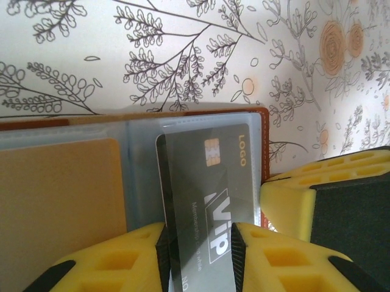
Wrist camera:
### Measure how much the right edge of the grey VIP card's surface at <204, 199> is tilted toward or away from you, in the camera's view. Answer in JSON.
{"direction": "away", "degrees": 41}

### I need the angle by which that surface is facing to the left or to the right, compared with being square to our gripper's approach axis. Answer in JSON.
{"direction": "right", "degrees": 40}

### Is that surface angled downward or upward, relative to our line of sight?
Down.

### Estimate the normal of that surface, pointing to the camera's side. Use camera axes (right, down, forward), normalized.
[0.61, 0.09, -0.79]

